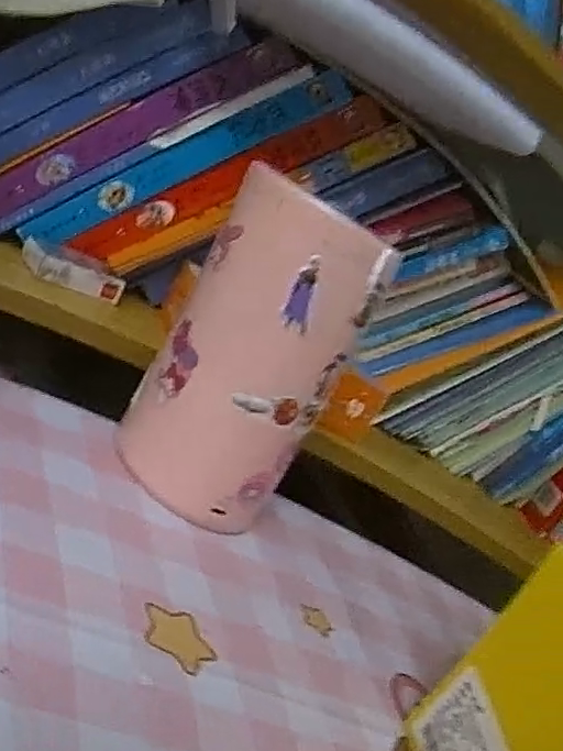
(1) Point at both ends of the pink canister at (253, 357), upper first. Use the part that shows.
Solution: (330, 204) and (165, 505)
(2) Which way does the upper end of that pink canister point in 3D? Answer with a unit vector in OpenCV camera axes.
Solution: [0.53, -0.82, -0.23]
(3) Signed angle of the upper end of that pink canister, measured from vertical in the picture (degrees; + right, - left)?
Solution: 29
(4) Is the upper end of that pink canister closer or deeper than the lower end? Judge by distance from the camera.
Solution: Closer.
